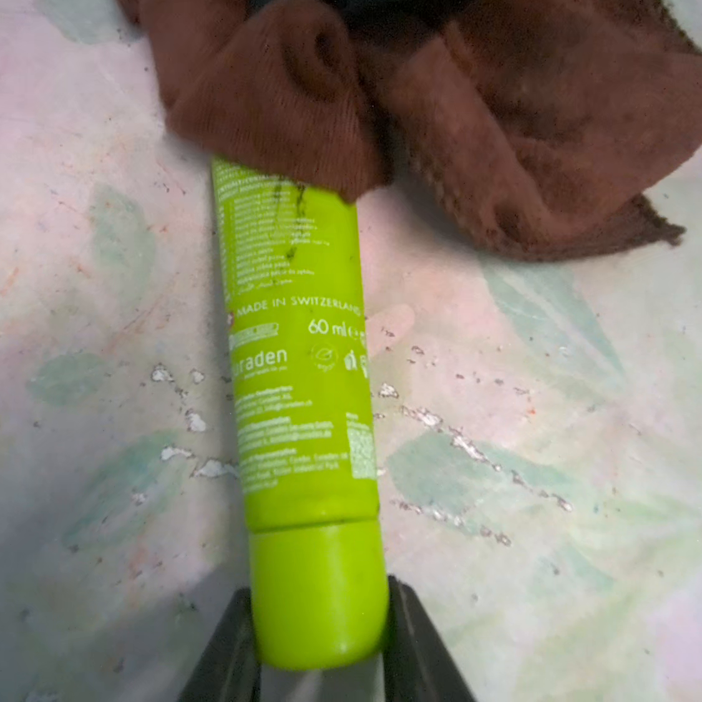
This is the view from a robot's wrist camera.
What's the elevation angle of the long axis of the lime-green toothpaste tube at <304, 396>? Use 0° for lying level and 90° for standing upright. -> 1°
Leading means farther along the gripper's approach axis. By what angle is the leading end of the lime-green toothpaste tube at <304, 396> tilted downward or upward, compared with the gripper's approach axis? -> 48° upward
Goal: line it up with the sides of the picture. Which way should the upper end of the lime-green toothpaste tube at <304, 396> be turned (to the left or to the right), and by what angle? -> turn it 3° to the right
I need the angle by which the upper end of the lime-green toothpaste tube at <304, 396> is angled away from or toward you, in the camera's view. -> 12° away from me
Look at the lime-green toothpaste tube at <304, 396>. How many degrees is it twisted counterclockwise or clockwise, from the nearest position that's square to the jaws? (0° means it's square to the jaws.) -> 5° counterclockwise
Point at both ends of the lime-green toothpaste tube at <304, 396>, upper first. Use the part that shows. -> <291, 154> and <319, 669>
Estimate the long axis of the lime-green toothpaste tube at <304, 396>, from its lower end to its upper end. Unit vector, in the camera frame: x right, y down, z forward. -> [-0.09, -0.97, 0.25]
